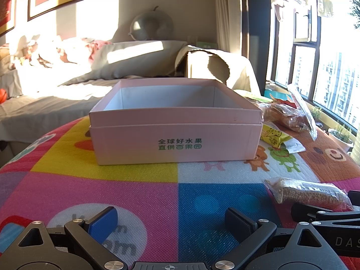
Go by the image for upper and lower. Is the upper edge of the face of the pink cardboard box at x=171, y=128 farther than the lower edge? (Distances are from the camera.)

nope

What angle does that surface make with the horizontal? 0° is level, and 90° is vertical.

89°

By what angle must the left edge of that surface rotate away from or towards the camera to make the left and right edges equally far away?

turn it 5° away from the camera

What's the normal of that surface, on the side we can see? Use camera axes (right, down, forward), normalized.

x=0.11, y=0.45, z=-0.89

